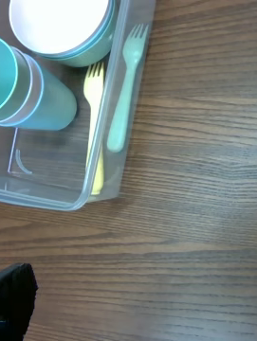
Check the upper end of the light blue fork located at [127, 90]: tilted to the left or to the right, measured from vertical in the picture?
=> Right.
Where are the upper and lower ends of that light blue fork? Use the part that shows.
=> [140, 22] and [114, 152]
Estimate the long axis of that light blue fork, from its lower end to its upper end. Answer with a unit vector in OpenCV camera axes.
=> x=0.18, y=-0.98, z=0.00
